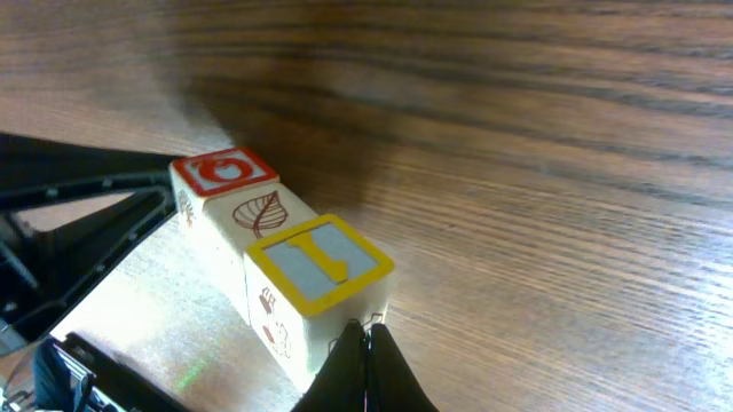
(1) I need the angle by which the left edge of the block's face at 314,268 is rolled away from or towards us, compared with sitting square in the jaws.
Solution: 4 degrees towards
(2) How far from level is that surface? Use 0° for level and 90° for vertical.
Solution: 86 degrees
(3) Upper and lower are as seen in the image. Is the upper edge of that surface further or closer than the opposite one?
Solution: further
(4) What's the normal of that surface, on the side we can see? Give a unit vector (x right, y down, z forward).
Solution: (0.07, -0.81, -0.59)
